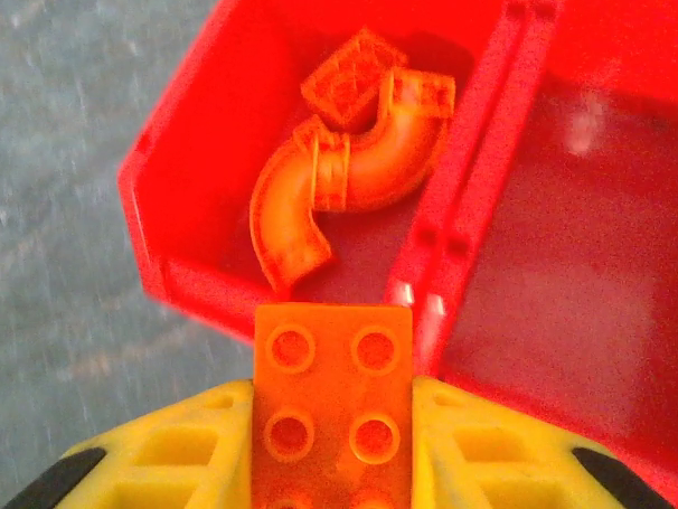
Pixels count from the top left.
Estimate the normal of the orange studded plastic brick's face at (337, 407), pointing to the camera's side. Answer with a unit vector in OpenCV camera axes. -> x=0.00, y=-0.12, z=-0.99
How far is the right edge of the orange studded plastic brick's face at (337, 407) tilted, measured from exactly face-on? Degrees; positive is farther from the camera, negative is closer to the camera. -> 0
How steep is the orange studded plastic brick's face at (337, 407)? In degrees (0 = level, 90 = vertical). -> 15°
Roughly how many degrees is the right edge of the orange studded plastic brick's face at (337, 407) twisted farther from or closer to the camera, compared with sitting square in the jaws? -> 0°
